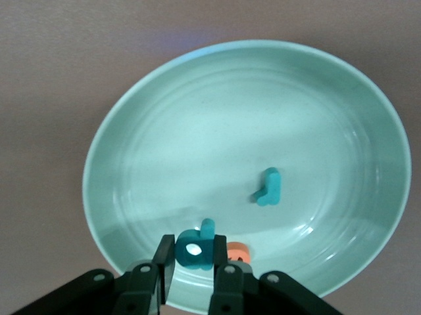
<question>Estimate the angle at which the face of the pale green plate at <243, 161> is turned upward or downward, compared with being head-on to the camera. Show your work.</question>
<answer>Normal (right, down, forward): (0.01, 0.42, -0.91)
Result: 26° downward</answer>
